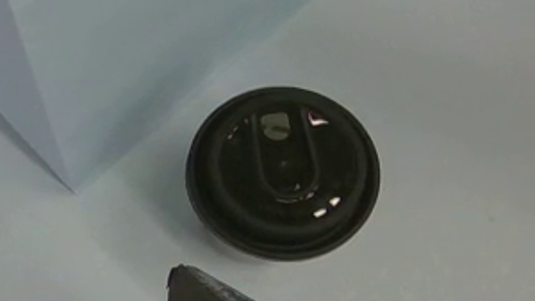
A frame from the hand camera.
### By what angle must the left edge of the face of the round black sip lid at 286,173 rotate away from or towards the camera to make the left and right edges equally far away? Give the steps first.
Normal (right, down, forward): (0.15, -0.37, -0.92)
Result: turn it 10° away from the camera

